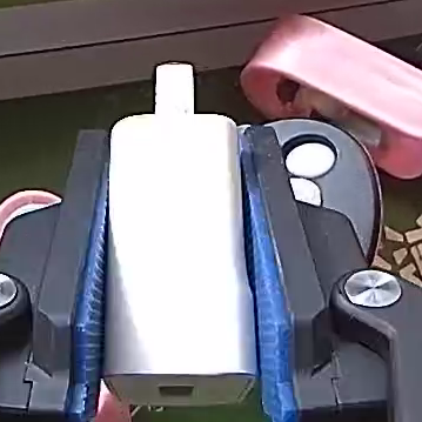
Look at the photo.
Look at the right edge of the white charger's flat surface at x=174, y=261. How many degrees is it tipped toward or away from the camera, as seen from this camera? Toward the camera by 3 degrees
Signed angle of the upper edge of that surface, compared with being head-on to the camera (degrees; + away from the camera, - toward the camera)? 17
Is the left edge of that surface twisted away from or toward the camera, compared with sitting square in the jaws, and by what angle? Away from the camera by 4 degrees
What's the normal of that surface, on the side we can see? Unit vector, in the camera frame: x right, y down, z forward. (0.00, -0.35, -0.94)
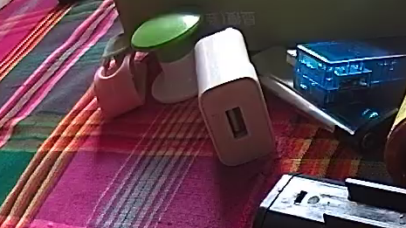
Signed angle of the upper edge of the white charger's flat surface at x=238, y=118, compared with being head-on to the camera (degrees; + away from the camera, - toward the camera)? -33
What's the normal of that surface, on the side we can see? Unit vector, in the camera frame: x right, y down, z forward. (0.09, 0.53, -0.84)
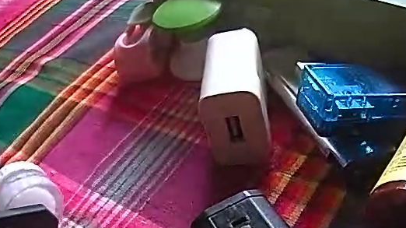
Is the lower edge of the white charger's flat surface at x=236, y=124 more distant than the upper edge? Yes
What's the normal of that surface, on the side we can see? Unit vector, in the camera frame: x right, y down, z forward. (-0.09, 0.65, -0.76)
